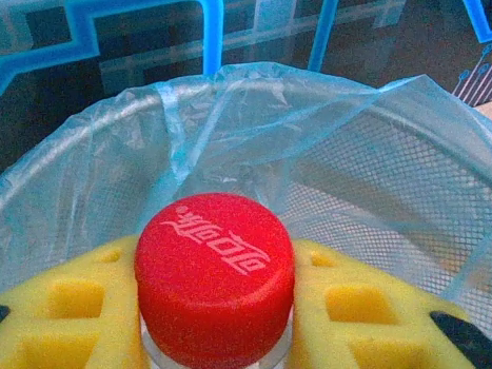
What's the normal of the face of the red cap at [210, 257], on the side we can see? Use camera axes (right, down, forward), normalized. x=0.02, y=-0.71, z=-0.70
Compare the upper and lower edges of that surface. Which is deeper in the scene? the upper edge
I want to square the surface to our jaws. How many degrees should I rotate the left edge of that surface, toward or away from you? turn it toward me by 2°
